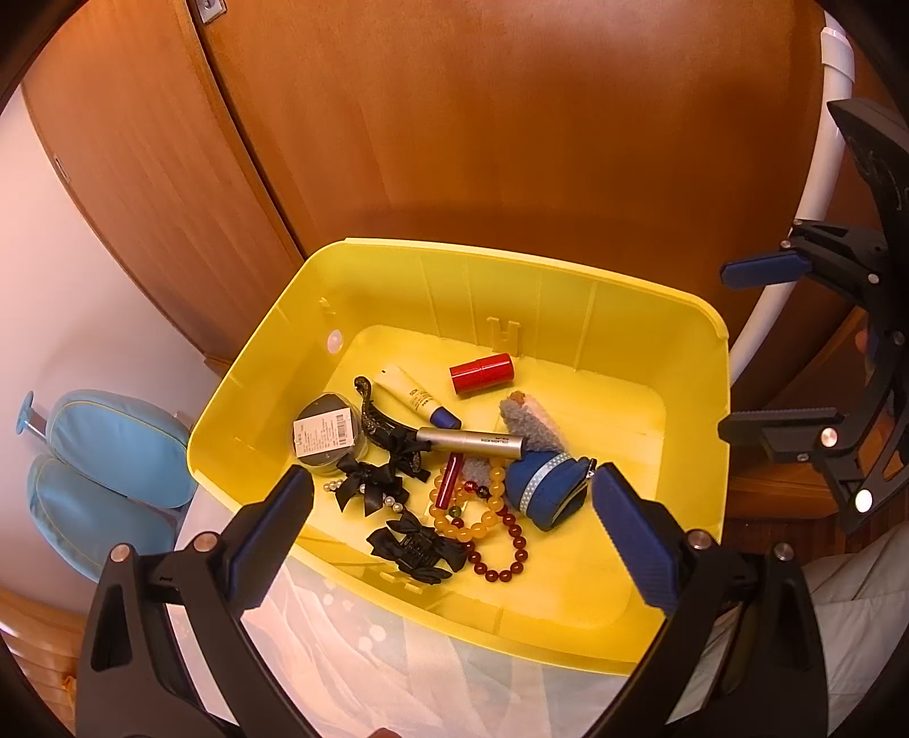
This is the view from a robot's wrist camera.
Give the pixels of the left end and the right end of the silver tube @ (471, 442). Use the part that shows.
(416, 434) and (525, 449)
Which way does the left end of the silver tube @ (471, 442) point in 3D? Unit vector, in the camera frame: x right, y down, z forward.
[-0.89, -0.03, 0.46]
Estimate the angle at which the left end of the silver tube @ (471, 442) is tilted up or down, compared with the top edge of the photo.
8 degrees up.
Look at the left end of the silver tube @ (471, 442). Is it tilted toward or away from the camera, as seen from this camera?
Away from the camera.
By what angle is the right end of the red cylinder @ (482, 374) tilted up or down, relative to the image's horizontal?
17 degrees up.
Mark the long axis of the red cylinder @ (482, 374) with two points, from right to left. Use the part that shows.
(513, 364) and (452, 383)
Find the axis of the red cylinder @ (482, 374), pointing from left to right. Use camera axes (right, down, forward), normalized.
[0.96, -0.29, 0.01]
